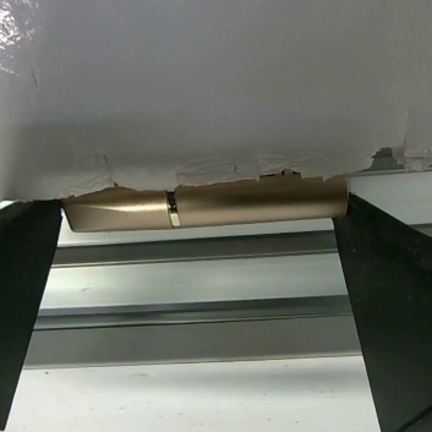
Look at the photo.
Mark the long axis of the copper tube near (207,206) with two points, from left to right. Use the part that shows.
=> (64,219) and (347,193)
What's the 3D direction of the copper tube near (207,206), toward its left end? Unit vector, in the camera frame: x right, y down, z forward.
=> (-0.99, 0.09, 0.07)
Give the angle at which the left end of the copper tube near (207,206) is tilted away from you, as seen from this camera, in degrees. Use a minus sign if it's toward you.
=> 5
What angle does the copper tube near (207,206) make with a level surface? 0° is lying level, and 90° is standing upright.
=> 3°.
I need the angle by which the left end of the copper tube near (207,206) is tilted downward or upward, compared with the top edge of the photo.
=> Downward by 5°.
